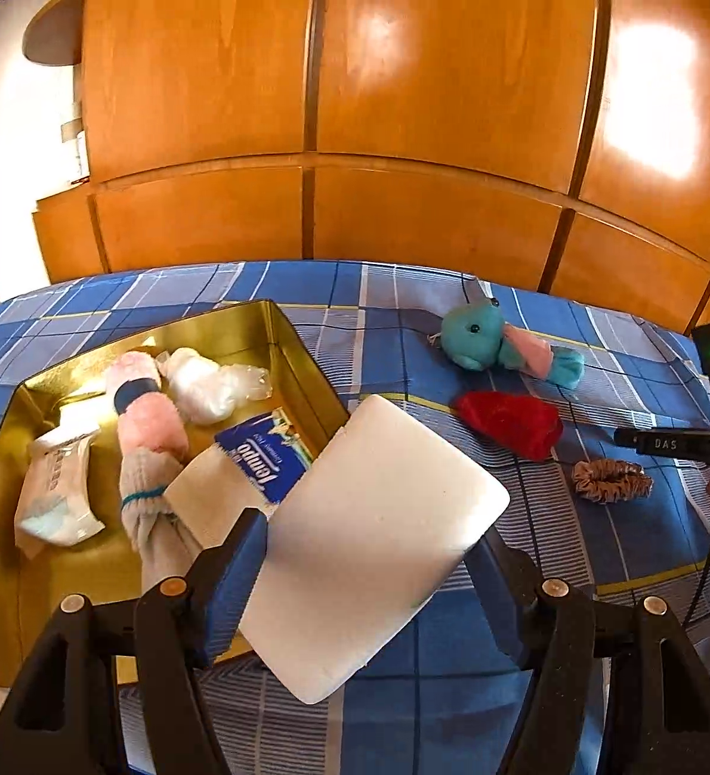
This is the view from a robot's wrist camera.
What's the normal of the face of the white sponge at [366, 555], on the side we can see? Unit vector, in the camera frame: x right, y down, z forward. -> x=-0.25, y=-0.44, z=-0.86
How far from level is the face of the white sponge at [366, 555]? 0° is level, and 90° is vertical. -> 28°
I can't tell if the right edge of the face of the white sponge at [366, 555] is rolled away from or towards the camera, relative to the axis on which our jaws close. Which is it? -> towards
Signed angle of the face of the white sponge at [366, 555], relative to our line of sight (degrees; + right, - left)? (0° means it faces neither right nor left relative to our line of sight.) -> -13
